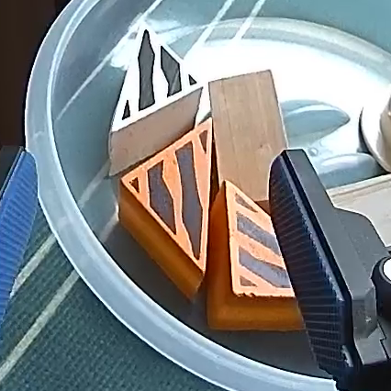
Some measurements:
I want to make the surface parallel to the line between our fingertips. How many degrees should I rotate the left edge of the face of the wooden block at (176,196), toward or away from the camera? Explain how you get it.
Normal (right, down, forward): (0.13, -0.45, -0.89)
Line between the fingertips: (1.00, -0.01, 0.10)
Result: turn it 3° away from the camera
